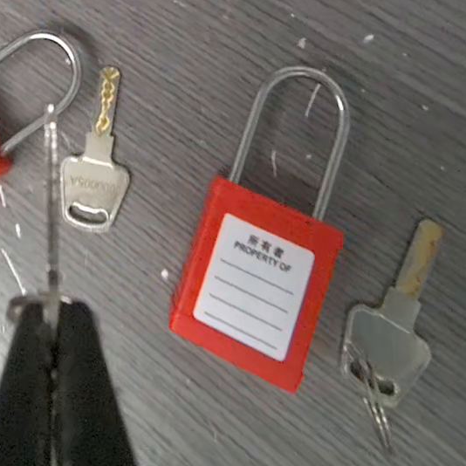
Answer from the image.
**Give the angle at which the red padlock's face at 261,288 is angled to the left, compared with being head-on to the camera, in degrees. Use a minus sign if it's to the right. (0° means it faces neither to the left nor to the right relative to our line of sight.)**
-8

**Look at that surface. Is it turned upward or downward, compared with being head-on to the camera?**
down

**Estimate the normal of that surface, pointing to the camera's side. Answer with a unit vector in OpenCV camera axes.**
(0.10, 0.14, -0.99)

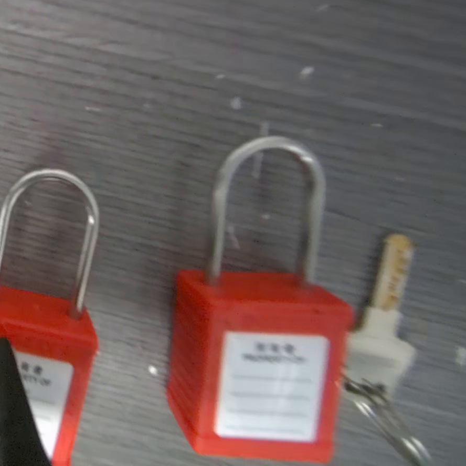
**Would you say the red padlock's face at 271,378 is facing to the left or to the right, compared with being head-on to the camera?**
right

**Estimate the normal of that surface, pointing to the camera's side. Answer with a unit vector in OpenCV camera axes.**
(0.49, 0.31, -0.82)

